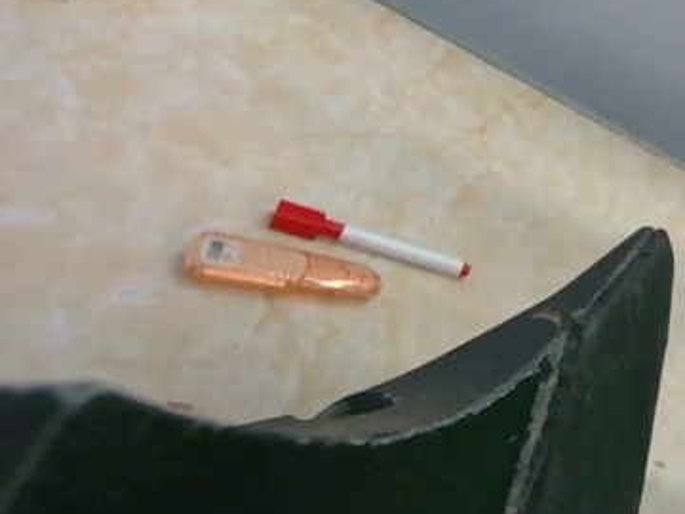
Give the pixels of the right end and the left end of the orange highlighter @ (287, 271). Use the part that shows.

(380, 286) and (184, 254)

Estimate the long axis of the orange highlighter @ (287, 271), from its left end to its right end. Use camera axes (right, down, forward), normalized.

[0.95, 0.22, 0.21]

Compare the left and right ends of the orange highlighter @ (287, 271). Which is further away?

The right end.

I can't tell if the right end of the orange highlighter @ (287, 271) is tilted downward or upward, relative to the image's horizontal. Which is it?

Downward.

